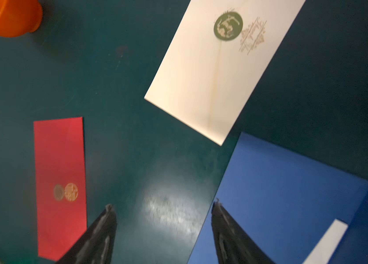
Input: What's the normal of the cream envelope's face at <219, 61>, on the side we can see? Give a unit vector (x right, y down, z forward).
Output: x=-0.17, y=0.02, z=-0.99
